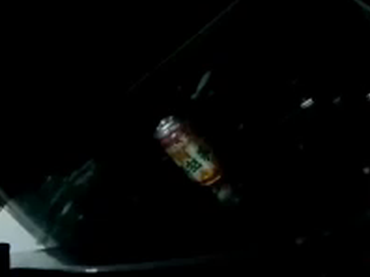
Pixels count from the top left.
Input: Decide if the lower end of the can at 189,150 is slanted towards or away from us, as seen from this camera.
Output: Away
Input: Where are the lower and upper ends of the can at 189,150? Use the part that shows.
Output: 217,182 and 161,120
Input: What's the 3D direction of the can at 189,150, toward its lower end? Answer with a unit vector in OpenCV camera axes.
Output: [0.62, 0.70, 0.36]
